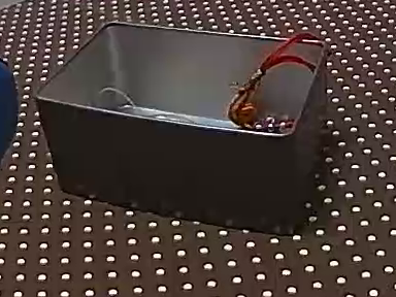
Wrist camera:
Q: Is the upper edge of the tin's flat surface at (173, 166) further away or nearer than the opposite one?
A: nearer
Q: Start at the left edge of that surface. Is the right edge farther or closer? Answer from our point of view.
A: closer
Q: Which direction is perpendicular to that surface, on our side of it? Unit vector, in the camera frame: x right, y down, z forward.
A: [-0.34, 0.61, -0.72]
